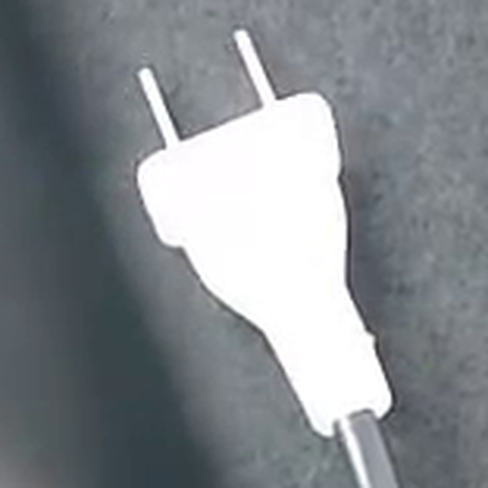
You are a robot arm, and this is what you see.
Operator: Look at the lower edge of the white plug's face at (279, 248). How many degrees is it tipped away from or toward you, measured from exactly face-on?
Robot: toward by 19°
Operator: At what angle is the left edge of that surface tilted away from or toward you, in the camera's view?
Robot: away by 4°
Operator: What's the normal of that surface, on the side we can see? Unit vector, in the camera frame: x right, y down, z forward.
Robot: [-0.09, -0.32, -0.94]
